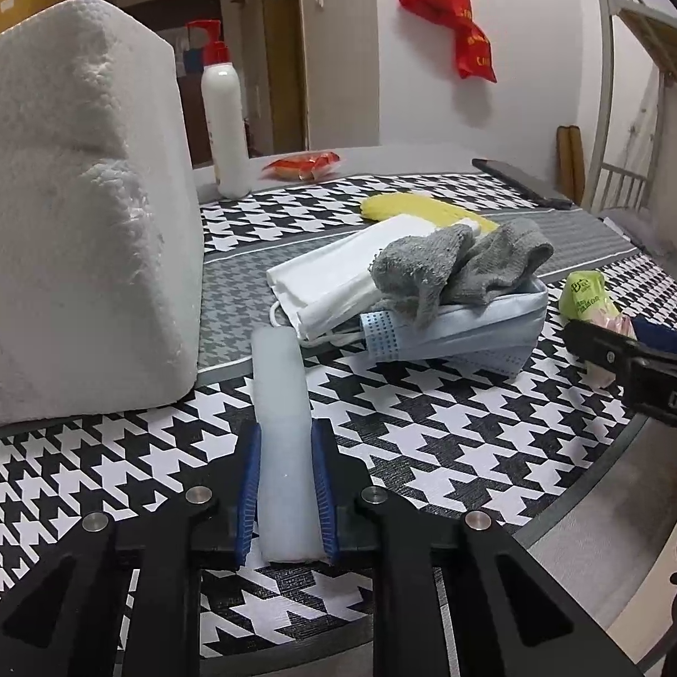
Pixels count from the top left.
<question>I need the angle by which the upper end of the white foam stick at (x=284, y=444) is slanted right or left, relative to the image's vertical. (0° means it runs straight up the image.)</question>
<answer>left by 4 degrees</answer>
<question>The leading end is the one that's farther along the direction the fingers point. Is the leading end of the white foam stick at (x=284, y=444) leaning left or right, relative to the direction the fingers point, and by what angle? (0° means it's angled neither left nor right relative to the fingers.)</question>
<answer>left by 4 degrees</answer>
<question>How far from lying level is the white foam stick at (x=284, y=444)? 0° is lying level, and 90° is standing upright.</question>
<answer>2 degrees</answer>
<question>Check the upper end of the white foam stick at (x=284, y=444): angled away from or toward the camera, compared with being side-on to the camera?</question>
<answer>away</answer>
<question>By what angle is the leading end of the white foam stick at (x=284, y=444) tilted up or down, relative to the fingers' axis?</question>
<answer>up by 30 degrees</answer>
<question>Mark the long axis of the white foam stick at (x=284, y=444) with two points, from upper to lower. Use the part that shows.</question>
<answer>(x=276, y=326) and (x=292, y=562)</answer>
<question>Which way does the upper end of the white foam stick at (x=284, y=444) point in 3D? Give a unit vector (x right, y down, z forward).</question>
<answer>x=-0.17, y=-0.71, z=0.68</answer>
